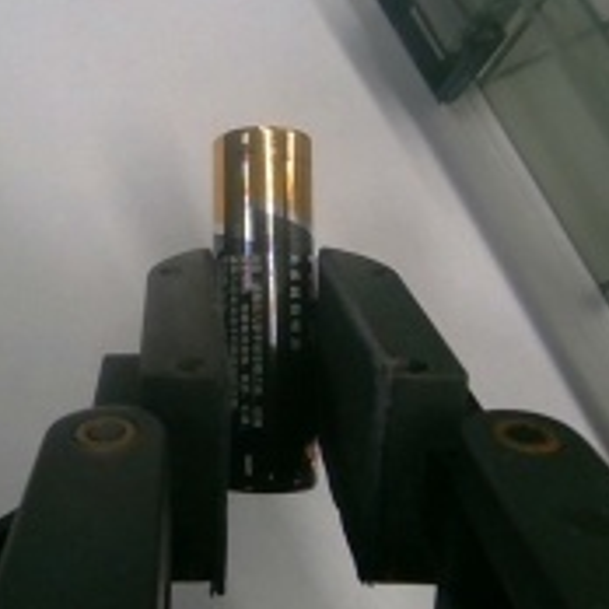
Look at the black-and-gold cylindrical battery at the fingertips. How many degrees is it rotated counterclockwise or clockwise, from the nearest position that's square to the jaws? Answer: counterclockwise by 4 deg
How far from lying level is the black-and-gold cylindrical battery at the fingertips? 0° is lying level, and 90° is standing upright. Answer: 10 deg
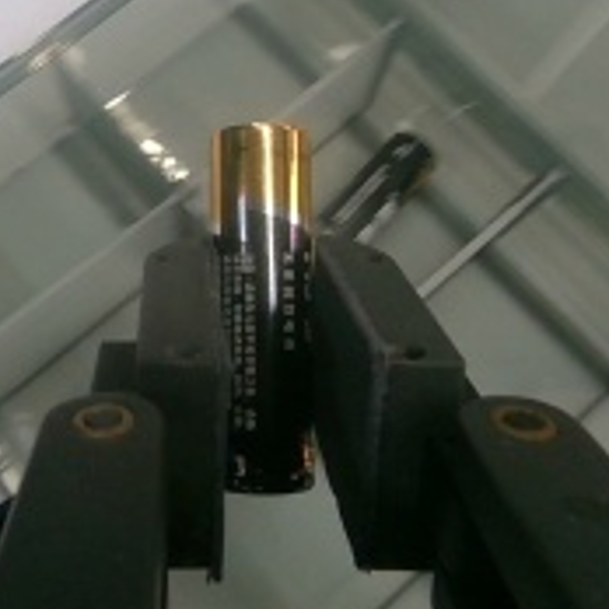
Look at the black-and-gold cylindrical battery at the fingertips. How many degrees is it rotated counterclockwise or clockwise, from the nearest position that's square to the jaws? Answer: counterclockwise by 2 deg
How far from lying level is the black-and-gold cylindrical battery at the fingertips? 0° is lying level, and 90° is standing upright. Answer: 7 deg
